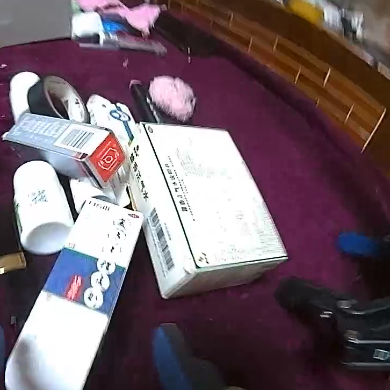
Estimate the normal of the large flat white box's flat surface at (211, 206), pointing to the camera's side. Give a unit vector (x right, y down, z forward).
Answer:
x=0.46, y=-0.57, z=-0.68
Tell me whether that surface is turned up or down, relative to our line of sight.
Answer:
Up.
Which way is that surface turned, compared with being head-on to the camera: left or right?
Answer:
Right.
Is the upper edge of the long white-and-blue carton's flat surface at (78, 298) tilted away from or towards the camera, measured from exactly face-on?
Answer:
Away.
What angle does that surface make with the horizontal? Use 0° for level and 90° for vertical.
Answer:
2°.
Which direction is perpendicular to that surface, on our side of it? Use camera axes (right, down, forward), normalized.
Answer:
x=0.35, y=-0.67, z=-0.65
